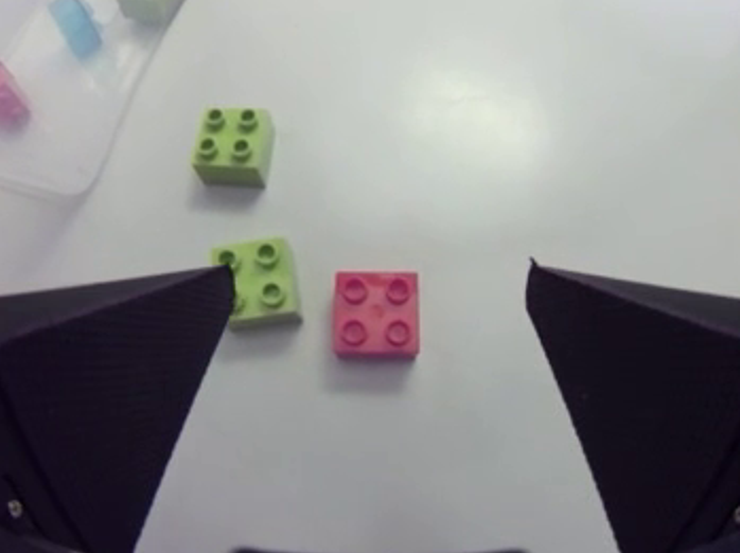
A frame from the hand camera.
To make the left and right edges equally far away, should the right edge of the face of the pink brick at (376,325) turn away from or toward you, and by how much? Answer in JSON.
{"turn": "away", "degrees": 2}
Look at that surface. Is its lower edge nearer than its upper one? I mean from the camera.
yep
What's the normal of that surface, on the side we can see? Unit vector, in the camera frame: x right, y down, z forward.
[-0.05, -0.26, -0.97]
